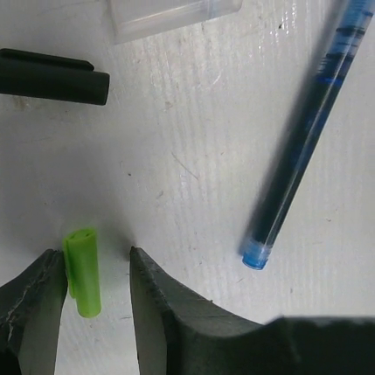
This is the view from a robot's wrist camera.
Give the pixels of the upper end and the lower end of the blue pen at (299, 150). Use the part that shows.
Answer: (364, 0) and (250, 267)
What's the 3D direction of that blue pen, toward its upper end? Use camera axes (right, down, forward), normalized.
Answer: (0.26, -0.93, -0.27)
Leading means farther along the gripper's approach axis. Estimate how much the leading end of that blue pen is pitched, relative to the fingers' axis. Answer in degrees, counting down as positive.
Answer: -63
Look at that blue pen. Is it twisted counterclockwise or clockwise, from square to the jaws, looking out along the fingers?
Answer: clockwise
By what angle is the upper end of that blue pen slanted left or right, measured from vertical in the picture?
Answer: 23° right
